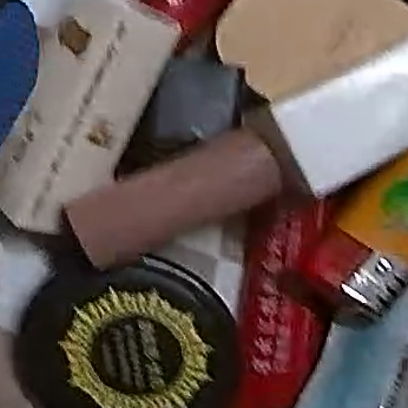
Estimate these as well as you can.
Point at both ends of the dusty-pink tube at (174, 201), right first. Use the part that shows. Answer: (275, 152) and (71, 245)
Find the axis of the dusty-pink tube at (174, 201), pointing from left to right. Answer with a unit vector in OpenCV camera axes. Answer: x=0.89, y=-0.46, z=0.02
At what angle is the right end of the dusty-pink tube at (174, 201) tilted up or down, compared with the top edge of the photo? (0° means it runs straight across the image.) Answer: Up by 24 deg.
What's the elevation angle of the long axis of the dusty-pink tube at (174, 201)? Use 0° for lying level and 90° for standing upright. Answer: 5 deg.
